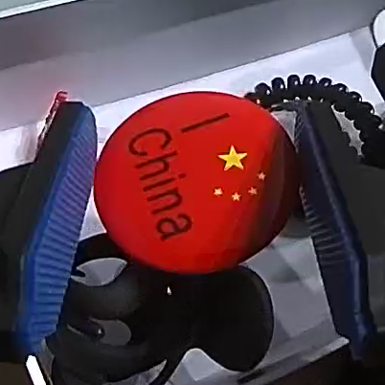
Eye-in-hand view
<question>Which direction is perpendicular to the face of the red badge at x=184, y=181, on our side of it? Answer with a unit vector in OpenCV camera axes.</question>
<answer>[-0.08, -0.36, -0.93]</answer>
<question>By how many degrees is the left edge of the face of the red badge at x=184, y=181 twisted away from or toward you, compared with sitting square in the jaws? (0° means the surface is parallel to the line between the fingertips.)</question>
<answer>5 deg away from me</answer>
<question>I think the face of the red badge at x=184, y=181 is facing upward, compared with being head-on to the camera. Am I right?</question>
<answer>Yes</answer>
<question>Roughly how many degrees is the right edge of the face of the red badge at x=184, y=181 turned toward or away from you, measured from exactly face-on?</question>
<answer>6 deg toward me</answer>
